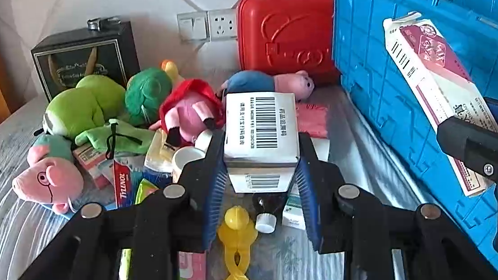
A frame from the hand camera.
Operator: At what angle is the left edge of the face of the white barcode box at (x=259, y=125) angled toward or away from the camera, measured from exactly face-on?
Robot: 3 degrees away from the camera
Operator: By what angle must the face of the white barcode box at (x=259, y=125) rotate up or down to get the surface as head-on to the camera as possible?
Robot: turn it 31 degrees down
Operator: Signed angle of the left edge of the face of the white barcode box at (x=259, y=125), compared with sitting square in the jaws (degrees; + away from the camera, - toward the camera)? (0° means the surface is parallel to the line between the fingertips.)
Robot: 3
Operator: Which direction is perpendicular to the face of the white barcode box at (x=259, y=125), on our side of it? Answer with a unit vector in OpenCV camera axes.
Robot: (-0.07, -0.47, -0.88)
